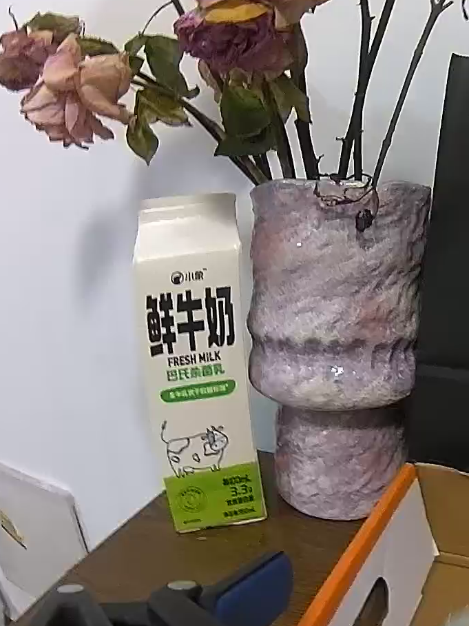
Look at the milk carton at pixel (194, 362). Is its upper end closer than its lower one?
Yes
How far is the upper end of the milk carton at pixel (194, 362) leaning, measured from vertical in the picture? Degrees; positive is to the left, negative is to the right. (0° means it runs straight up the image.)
5
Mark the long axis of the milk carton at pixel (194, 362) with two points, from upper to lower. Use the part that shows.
(187, 196) and (218, 527)
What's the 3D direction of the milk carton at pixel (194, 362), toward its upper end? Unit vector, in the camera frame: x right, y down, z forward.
[-0.07, -0.99, -0.14]
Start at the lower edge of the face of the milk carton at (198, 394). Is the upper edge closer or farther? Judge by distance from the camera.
Closer
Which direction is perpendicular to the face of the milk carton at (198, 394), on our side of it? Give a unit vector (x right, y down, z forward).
[0.06, 0.16, -0.98]
